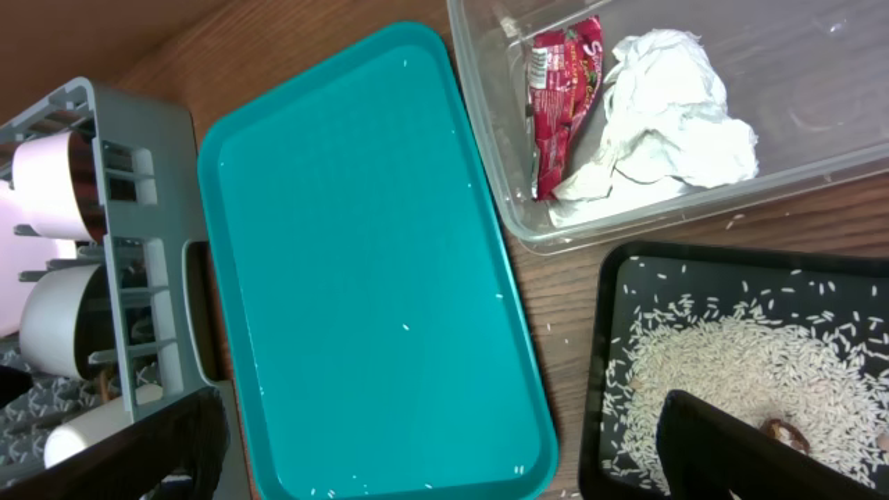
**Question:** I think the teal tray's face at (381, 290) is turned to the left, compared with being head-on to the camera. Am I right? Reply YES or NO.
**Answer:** YES

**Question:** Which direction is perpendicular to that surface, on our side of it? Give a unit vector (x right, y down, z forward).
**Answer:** (-0.39, -0.04, -0.92)

